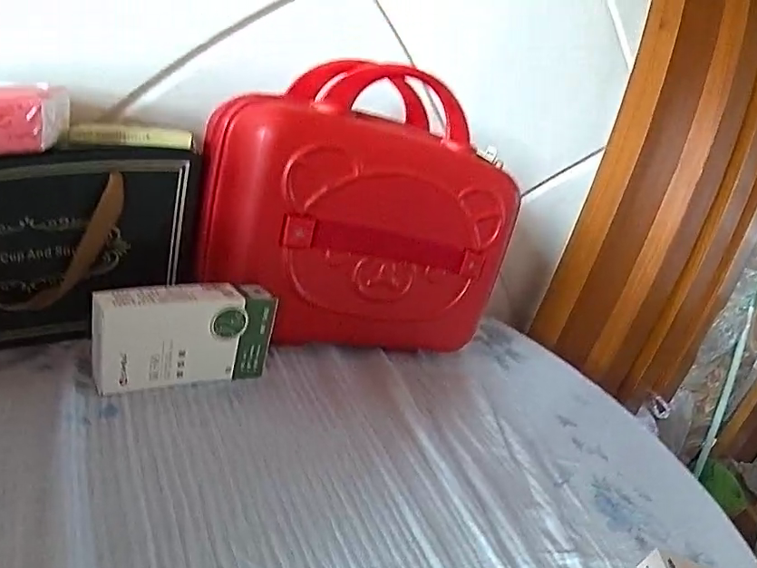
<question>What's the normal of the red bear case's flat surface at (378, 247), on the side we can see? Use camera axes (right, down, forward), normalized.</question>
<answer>(0.47, 0.36, -0.80)</answer>
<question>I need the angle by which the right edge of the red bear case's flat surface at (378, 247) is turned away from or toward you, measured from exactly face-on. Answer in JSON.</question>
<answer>{"direction": "away", "degrees": 30}</answer>
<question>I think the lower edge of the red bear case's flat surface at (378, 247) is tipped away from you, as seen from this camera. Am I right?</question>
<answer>Yes</answer>
